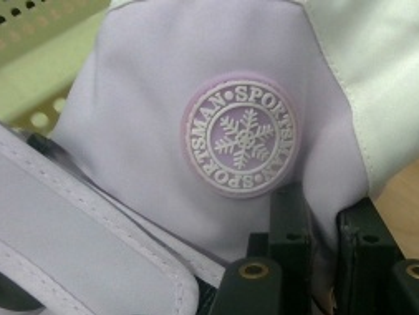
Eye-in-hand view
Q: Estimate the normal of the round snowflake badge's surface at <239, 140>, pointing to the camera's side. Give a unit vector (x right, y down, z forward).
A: x=-0.13, y=0.19, z=-0.97
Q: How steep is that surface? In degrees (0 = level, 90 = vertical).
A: 50°
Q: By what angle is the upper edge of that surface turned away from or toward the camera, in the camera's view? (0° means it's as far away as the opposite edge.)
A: Toward the camera by 8°
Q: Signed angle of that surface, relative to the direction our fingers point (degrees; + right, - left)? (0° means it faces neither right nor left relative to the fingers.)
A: 3
